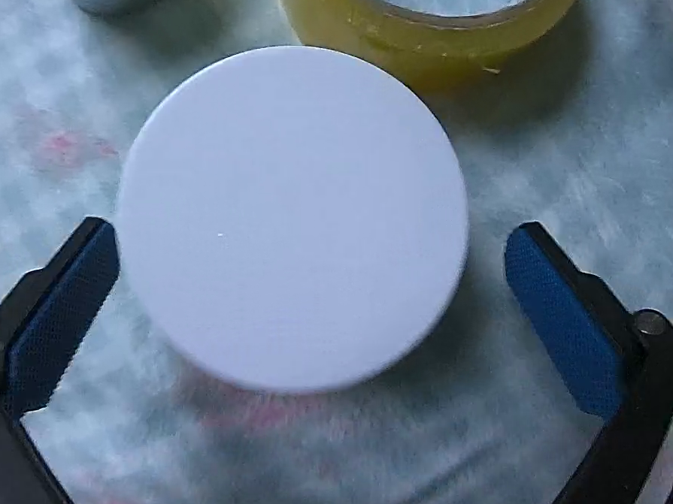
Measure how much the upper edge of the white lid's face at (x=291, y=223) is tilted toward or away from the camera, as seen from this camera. 1° toward the camera
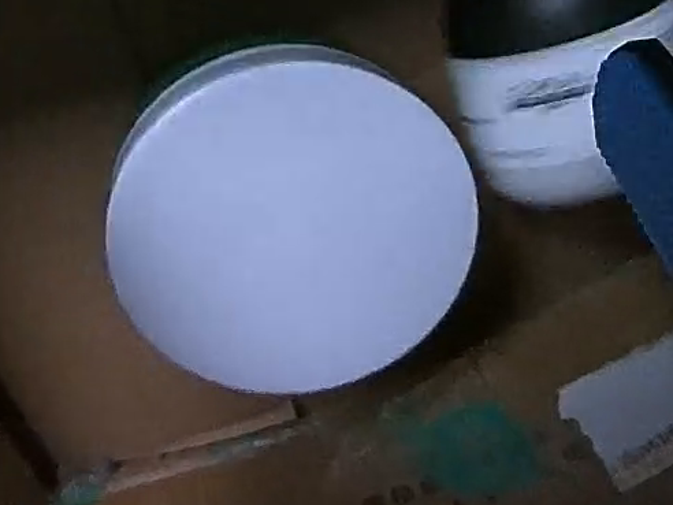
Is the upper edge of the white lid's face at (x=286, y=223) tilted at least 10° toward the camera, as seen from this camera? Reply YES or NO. YES
